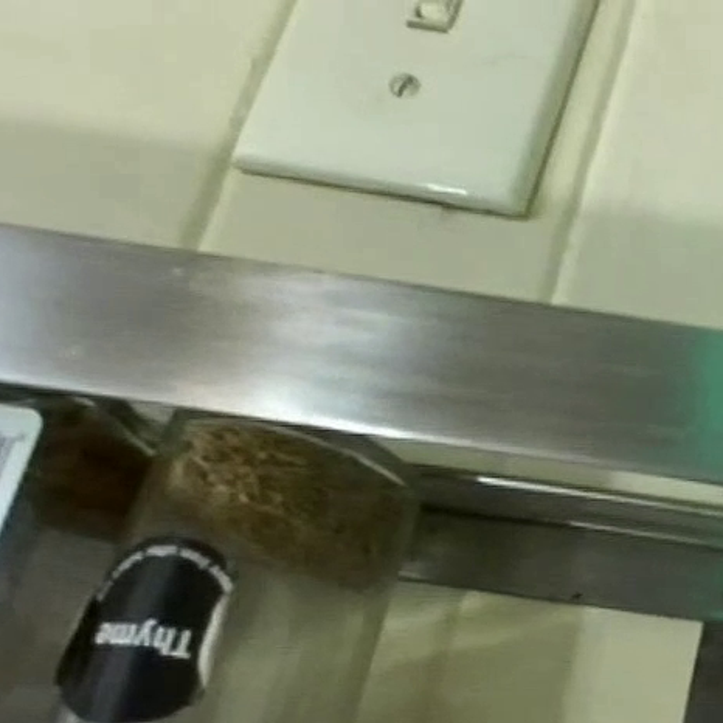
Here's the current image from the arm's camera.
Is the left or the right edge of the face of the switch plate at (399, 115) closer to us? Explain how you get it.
Normal (right, down, forward): x=-0.38, y=-0.44, z=-0.81
Result: The right edge
